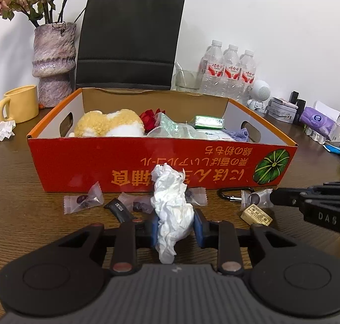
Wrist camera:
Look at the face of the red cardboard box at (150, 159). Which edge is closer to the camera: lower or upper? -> the upper edge
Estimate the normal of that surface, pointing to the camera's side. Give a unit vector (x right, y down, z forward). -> [0.18, 0.60, -0.78]
